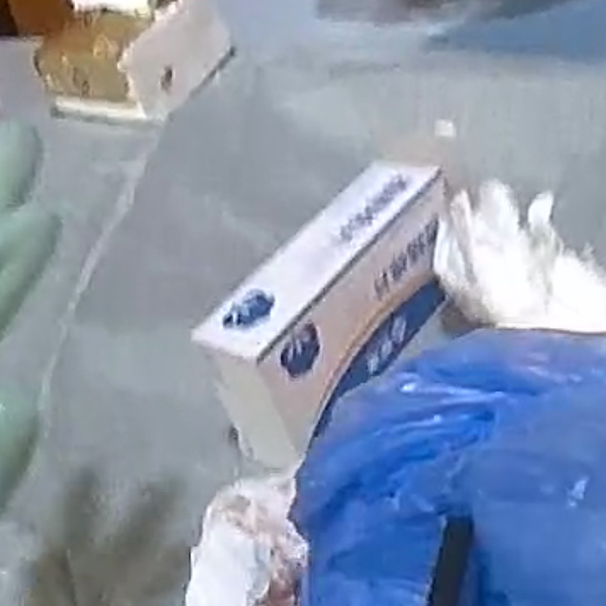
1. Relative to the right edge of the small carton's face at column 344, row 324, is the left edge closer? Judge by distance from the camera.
yes
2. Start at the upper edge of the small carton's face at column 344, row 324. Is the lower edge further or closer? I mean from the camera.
further
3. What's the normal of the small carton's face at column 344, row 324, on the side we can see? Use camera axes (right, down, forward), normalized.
(0.73, 0.22, -0.65)
